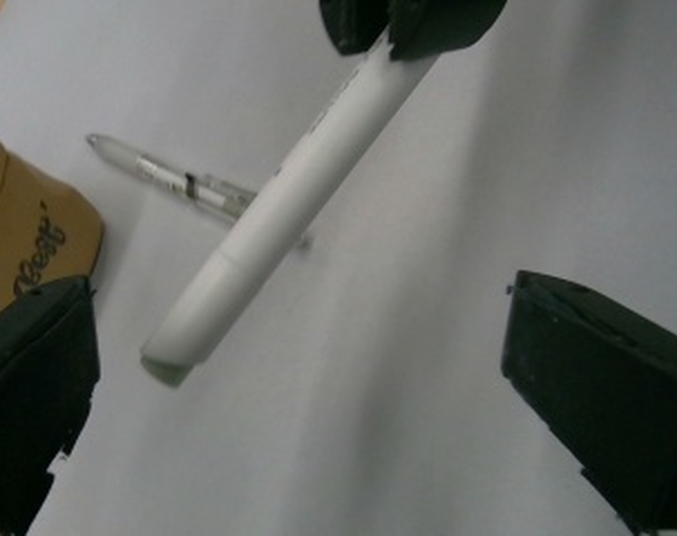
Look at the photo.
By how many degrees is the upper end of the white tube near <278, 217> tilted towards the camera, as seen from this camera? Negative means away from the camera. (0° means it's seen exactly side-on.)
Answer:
-8
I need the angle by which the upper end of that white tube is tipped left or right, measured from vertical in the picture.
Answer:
right by 38°
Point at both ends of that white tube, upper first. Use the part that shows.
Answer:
<414, 42> and <154, 375>
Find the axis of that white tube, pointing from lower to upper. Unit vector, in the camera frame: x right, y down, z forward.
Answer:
x=0.61, y=-0.79, z=0.11
